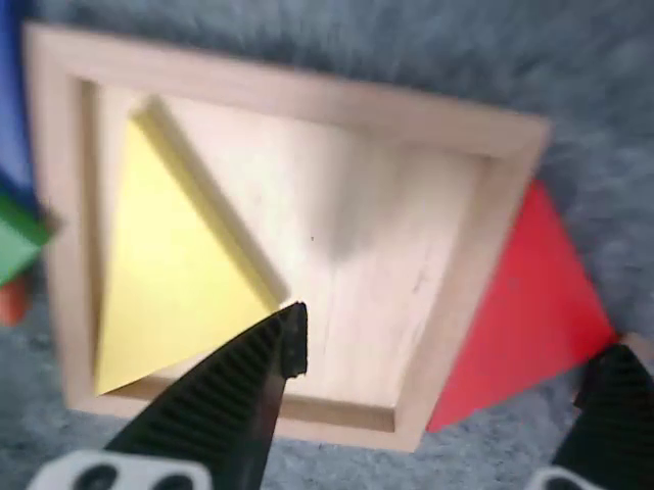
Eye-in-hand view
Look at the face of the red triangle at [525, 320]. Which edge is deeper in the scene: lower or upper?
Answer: the lower edge
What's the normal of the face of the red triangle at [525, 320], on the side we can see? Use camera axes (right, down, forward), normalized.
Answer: [-0.04, 0.48, -0.87]
